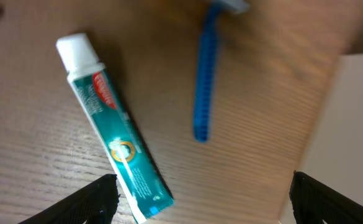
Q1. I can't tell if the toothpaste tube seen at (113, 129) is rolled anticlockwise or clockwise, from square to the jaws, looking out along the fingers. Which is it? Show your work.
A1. Ends: upper (67, 36); lower (156, 214)
Axis, lower to upper (right, down, forward): (-0.30, -0.89, -0.34)
Fingers: (0.09, -0.44, 0.89)
Result: Anticlockwise

